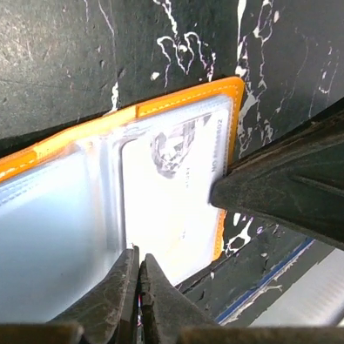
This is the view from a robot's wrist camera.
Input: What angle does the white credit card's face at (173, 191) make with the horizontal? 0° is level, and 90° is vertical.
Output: 4°.
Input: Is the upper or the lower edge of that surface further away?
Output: Lower.
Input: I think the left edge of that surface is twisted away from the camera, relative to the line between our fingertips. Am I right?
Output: No.
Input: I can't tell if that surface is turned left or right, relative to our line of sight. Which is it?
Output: Right.
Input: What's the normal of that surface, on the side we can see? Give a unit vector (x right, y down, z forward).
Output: x=0.67, y=0.35, z=-0.65
